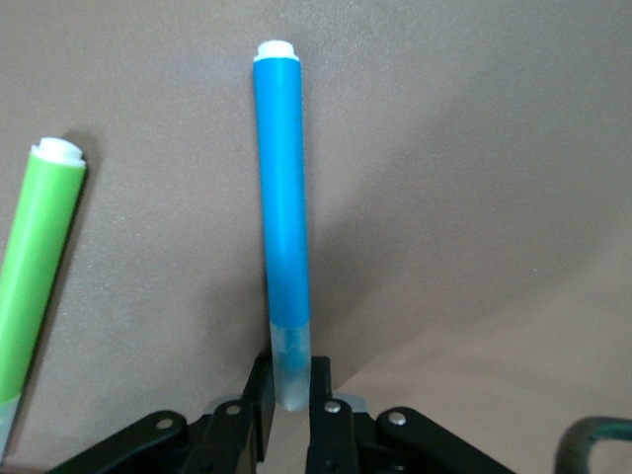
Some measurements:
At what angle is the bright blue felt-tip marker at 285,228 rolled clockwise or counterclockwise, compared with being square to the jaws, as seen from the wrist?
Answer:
Counterclockwise by 1 degree
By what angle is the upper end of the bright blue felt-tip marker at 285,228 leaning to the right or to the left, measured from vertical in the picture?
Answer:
To the left by 3 degrees
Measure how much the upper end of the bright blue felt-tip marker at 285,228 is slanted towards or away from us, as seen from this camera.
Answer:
Towards us by 16 degrees
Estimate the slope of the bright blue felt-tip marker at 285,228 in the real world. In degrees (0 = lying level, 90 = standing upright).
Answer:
2 degrees
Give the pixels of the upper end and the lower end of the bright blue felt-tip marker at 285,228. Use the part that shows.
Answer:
275,40 and 295,410
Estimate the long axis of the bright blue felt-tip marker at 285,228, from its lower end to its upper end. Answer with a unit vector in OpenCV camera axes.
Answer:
[-0.03, -0.97, -0.25]
